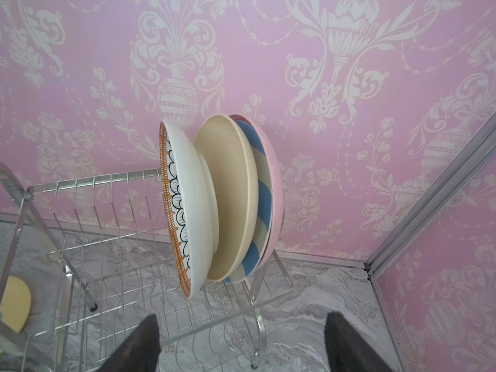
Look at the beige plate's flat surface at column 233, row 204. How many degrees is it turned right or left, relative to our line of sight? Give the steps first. Normal (right, down, forward): (-0.85, -0.07, -0.53)
Result: 62 degrees left
